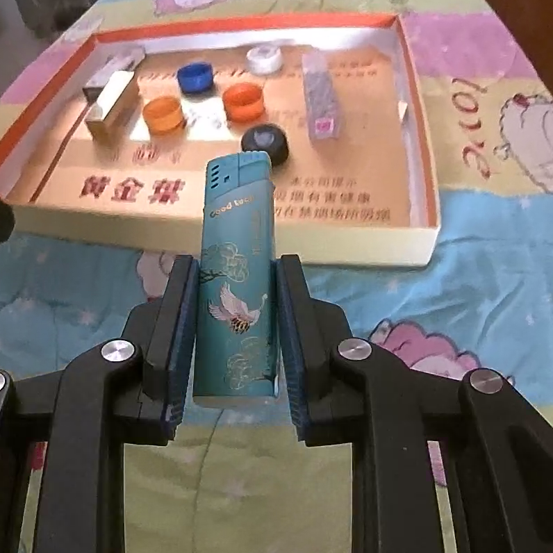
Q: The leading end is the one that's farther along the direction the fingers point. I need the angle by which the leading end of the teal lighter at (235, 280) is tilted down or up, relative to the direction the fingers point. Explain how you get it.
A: Ends: upper (237, 150); lower (232, 408)
Axis, lower to upper (right, down, forward): (-0.03, -0.92, 0.38)
Fingers: (-0.08, -0.51, 0.86)
Result: Up by 37°
